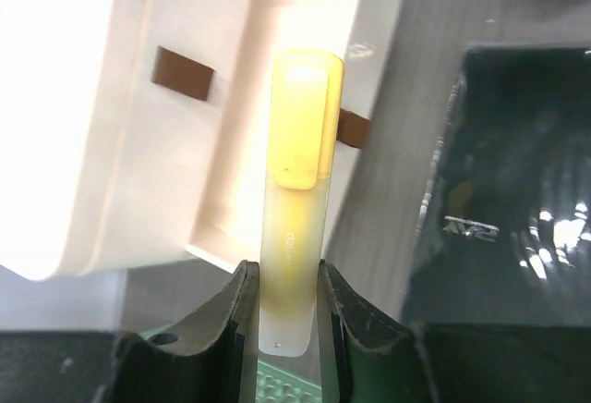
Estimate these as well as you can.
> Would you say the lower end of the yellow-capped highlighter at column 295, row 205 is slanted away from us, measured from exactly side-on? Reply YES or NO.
YES
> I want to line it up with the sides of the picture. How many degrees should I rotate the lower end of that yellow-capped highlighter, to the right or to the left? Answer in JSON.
{"turn": "right", "degrees": 5}
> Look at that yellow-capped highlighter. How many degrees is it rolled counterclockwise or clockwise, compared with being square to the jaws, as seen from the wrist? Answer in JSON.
{"direction": "CW", "degrees": 6}
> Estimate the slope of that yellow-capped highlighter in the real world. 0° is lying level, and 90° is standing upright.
15°
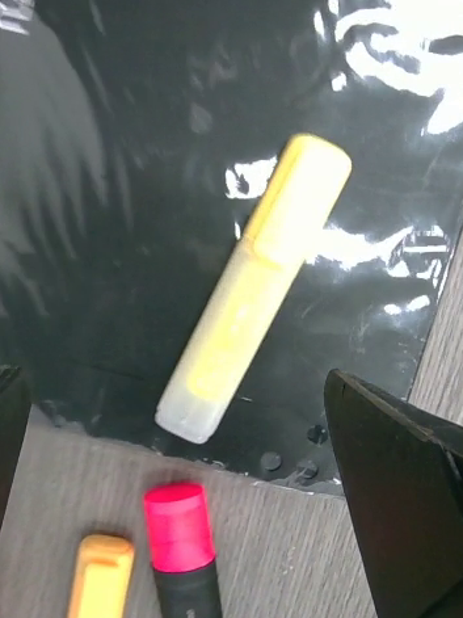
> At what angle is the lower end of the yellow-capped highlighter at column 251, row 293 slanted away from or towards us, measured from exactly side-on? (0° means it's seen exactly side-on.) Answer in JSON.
{"direction": "away", "degrees": 5}
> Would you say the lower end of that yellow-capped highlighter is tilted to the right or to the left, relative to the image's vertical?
Left
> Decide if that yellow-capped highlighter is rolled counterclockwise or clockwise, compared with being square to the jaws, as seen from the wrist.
CW
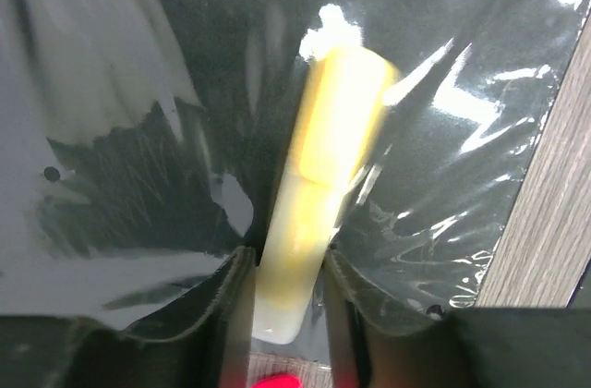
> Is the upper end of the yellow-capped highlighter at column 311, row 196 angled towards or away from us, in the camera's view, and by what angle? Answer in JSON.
{"direction": "towards", "degrees": 16}
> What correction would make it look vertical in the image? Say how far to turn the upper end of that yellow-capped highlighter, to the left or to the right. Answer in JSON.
{"turn": "left", "degrees": 19}
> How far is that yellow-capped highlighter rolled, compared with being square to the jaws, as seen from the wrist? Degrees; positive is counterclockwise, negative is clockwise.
-20
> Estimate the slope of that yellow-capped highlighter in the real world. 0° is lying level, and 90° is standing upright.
1°
